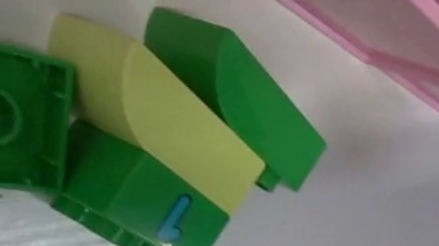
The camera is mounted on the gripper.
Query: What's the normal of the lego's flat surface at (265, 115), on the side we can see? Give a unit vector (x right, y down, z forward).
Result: (0.58, 0.19, -0.79)
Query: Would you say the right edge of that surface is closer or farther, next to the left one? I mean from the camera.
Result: farther
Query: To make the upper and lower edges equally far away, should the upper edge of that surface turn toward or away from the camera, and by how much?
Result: turn it 14 degrees away from the camera
